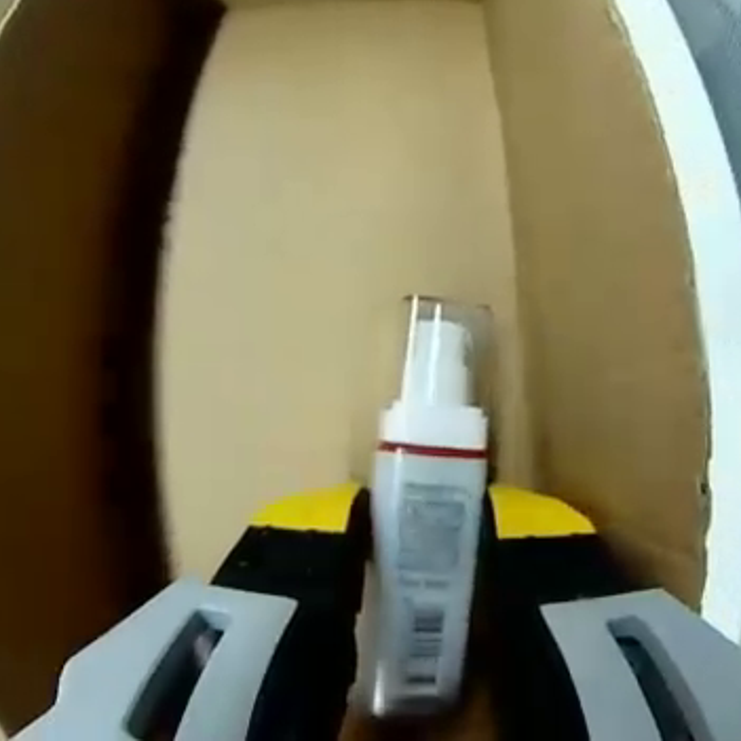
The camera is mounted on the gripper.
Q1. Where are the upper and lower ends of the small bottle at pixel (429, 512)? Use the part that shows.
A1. (443, 299) and (412, 718)

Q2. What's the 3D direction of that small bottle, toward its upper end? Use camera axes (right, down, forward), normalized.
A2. x=0.12, y=-0.95, z=0.27

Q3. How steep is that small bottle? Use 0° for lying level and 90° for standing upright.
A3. 13 degrees

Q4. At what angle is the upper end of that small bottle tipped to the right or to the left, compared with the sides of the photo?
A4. Right by 4 degrees

